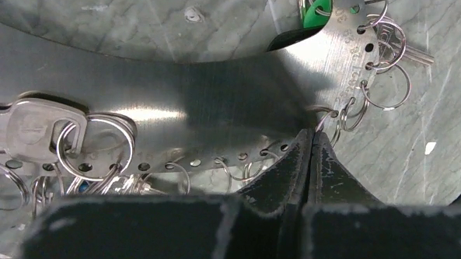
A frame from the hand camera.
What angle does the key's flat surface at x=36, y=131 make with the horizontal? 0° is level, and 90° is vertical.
3 degrees
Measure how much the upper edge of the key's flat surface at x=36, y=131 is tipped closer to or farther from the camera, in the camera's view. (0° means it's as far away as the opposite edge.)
34 degrees closer
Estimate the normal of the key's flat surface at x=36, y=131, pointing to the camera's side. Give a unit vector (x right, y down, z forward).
(0.18, 0.55, -0.81)
